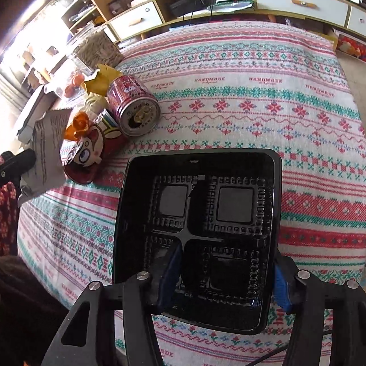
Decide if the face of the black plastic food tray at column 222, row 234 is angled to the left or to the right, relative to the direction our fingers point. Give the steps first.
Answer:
Normal (right, down, forward): [-0.42, -0.31, -0.85]
Fingers: [0.22, -0.17, 0.96]
Result: left
